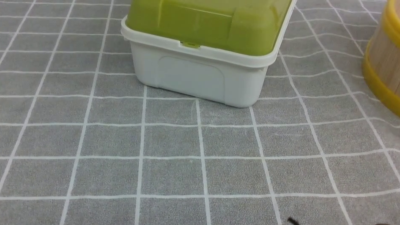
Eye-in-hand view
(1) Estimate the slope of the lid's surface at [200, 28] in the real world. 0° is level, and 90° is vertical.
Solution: 81 deg.
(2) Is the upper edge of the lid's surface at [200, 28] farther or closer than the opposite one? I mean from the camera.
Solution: Closer.
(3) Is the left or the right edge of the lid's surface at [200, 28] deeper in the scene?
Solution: The left edge.
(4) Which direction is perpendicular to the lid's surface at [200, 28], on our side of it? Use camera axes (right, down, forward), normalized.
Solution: x=-0.26, y=0.41, z=-0.87
